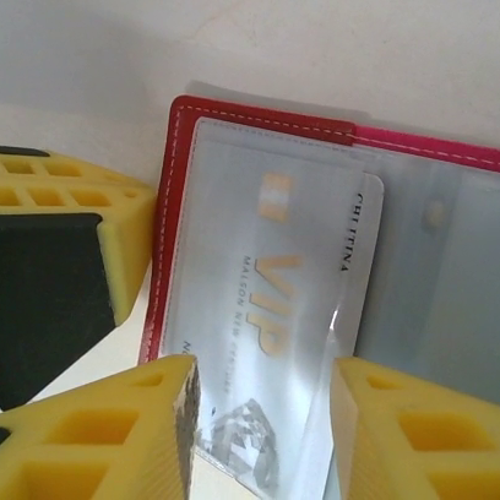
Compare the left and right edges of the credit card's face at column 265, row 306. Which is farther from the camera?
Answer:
Left.
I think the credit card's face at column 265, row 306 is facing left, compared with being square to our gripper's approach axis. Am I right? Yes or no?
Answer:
Yes.
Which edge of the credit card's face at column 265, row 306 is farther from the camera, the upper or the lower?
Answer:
Lower.
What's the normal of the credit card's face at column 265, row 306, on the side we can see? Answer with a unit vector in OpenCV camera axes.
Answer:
(-0.58, 0.09, -0.81)
